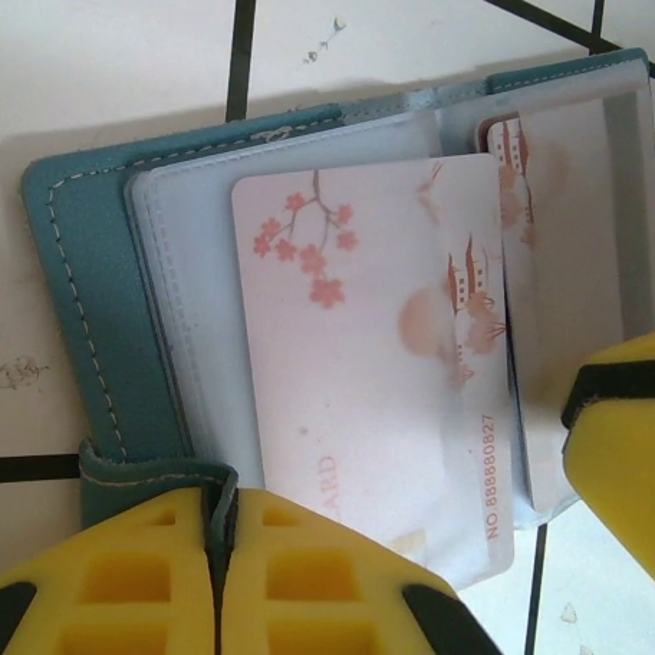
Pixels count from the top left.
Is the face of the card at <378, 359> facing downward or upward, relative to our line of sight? down
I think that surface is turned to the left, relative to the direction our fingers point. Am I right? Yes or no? no
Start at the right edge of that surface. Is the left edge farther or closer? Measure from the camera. closer
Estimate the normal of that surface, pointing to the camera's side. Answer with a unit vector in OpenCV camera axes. (0.53, 0.12, -0.84)
